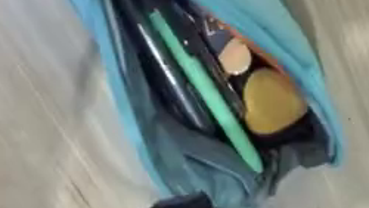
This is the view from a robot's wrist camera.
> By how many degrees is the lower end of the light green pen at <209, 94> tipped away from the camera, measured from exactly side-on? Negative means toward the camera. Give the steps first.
Ends: lower <261, 172>; upper <152, 10>
Axis, upper to lower (right, down, forward): [0.55, 0.81, 0.23]
Result: 14
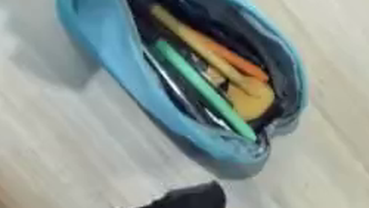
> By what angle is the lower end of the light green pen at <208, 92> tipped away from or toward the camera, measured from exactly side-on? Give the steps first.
Ends: lower <254, 141>; upper <158, 40>
Axis, upper to lower (right, down, forward): [0.68, 0.73, -0.10]
Result: Toward by 5 degrees
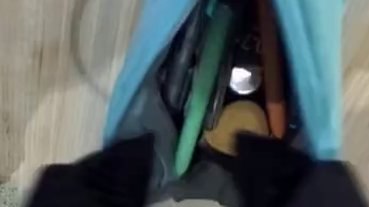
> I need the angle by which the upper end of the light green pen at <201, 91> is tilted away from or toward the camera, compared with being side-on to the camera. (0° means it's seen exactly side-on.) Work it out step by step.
Ends: upper <225, 4>; lower <178, 175>
Axis, lower to upper (right, down, forward): [0.21, -0.84, -0.49]
Result: Toward by 29 degrees
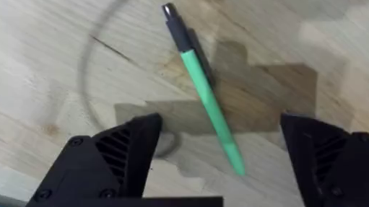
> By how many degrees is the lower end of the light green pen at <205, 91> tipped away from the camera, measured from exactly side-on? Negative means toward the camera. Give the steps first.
Ends: lower <242, 175>; upper <166, 4>
Axis, upper to lower (right, down, forward): [0.41, 0.85, 0.32]
Result: 21
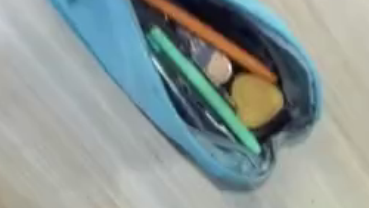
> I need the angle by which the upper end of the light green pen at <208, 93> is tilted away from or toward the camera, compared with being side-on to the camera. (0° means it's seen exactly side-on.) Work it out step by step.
Ends: upper <152, 27>; lower <259, 153>
Axis, lower to upper (right, down, forward): [-0.65, -0.76, 0.03]
Result: Away by 1 degree
